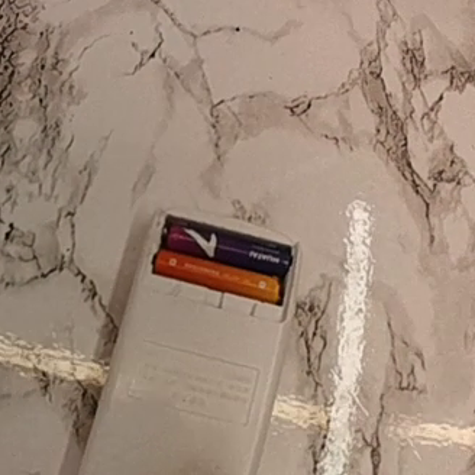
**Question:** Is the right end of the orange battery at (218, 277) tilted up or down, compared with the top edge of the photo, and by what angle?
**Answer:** down by 15 degrees

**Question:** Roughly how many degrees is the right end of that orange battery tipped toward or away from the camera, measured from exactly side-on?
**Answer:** away from the camera by 4 degrees

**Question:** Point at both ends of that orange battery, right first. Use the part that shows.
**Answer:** (282, 293) and (154, 260)

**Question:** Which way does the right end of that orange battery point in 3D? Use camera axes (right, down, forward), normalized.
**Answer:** x=0.96, y=0.25, z=0.09

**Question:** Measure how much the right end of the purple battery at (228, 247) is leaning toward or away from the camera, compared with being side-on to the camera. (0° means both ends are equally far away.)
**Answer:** away from the camera by 4 degrees

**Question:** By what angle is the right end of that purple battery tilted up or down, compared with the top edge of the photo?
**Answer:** down by 14 degrees

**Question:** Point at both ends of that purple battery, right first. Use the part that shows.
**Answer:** (291, 264) and (164, 232)

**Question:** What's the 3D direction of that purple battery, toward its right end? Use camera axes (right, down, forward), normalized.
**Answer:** x=0.97, y=0.24, z=0.08

